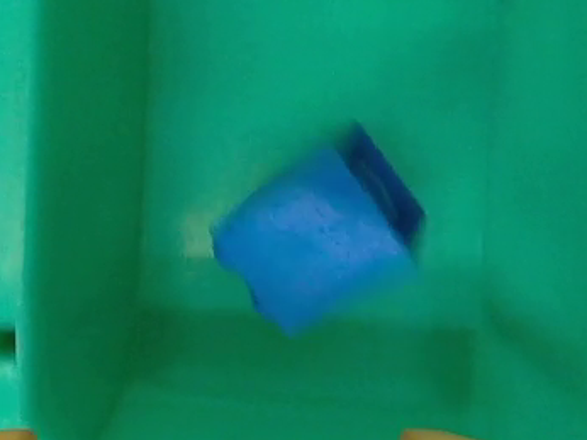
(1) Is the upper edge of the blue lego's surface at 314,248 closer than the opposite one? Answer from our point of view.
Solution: yes
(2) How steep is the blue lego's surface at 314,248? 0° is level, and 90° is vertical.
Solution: 11°
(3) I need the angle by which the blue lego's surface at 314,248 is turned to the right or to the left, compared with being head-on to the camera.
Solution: left by 4°
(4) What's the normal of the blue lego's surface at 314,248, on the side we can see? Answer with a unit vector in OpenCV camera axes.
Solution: (-0.10, 0.25, -0.96)
